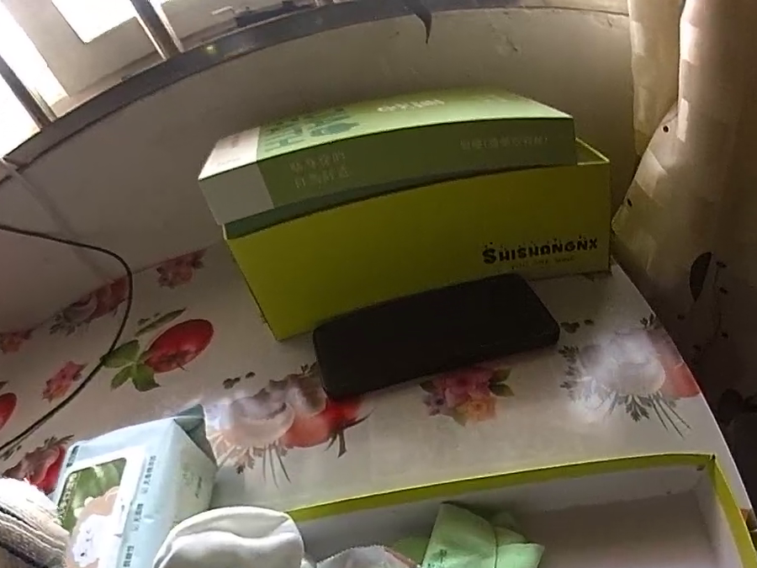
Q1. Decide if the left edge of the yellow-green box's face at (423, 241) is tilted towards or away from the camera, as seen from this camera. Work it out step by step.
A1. Normal (right, down, forward): (0.17, 0.53, -0.83)
Result: towards the camera

